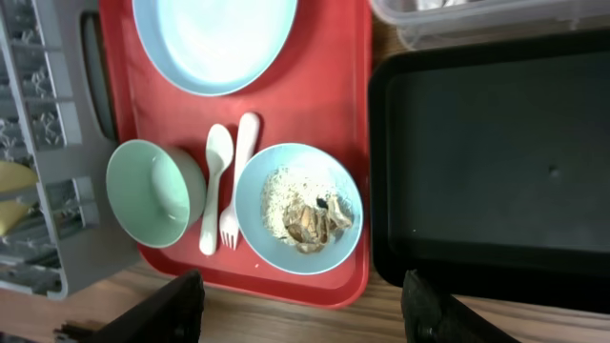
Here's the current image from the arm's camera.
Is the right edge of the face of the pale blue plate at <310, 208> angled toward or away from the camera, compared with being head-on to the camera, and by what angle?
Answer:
12 degrees toward the camera.
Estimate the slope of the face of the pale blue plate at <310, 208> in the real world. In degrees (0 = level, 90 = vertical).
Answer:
13 degrees.
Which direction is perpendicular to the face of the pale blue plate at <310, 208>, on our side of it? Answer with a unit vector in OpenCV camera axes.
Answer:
(-0.23, 0.03, -0.97)
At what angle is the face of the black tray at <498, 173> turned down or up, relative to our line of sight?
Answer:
13 degrees down.
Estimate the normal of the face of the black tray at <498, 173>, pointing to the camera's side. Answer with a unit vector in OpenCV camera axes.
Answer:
(-0.35, 0.21, -0.91)
